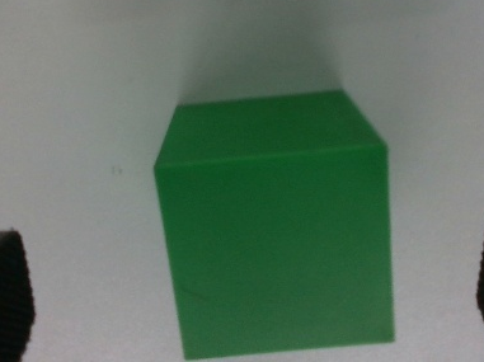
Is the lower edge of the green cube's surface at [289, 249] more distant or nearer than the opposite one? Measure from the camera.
More distant.

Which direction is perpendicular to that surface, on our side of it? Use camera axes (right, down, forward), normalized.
(0.04, 0.34, -0.94)

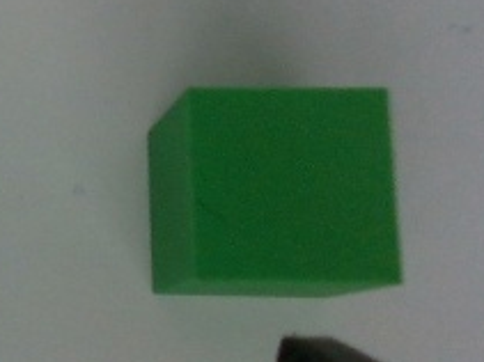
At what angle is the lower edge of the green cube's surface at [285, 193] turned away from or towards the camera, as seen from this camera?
Towards the camera by 7°.

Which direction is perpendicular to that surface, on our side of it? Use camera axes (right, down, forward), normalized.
(0.27, -0.13, -0.95)

